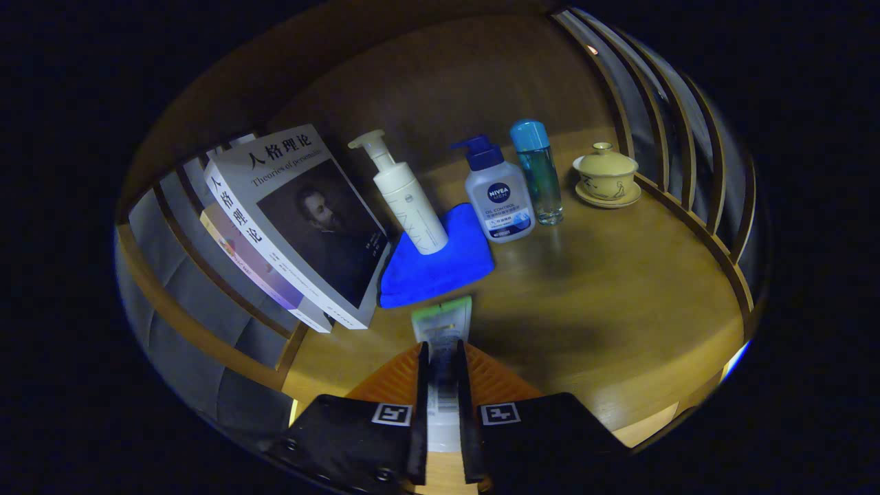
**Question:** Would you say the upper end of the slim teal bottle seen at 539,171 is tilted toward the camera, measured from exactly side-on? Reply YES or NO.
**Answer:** YES

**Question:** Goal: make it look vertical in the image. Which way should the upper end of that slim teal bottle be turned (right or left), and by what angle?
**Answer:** turn it 17 degrees right

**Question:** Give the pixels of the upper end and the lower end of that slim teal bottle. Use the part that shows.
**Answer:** 521,119 and 552,224

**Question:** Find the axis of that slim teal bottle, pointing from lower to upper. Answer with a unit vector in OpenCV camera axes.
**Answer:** [-0.43, -0.71, -0.55]

